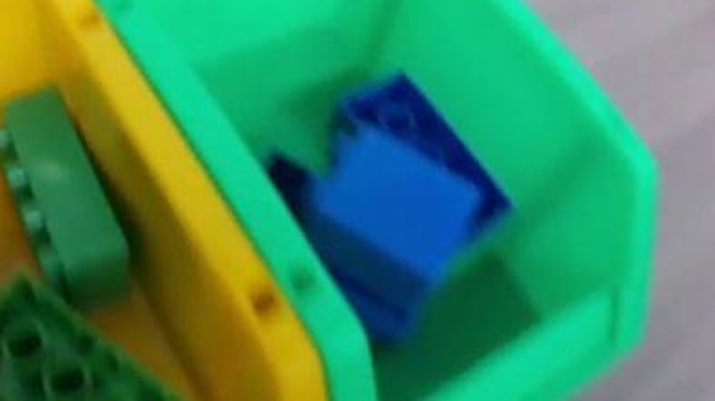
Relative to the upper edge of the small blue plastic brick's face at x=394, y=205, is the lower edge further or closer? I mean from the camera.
closer
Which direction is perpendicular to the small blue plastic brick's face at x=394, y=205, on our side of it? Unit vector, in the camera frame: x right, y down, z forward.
[0.20, -0.44, -0.88]
